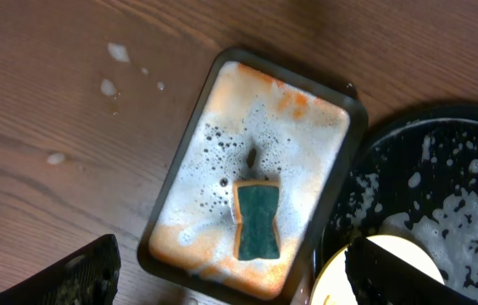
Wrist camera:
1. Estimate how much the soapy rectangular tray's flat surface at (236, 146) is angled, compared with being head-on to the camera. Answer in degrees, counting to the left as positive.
-3
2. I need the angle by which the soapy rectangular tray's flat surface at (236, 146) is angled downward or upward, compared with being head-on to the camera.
1 deg down
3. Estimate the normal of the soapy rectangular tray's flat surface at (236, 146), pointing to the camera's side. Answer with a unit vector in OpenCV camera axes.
x=0.07, y=0.03, z=-1.00
